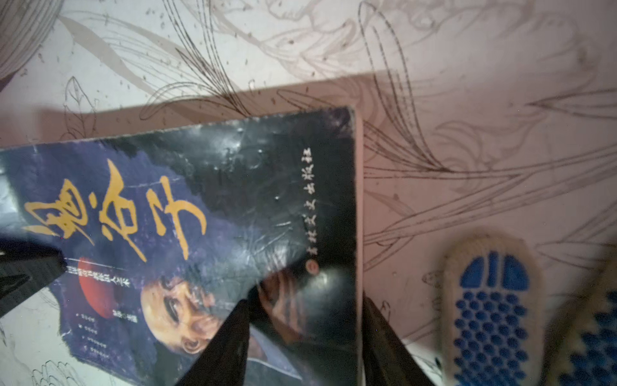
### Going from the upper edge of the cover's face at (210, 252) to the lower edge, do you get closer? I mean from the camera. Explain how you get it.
Normal (right, down, forward): [-0.28, 0.21, -0.94]
Result: Nope.

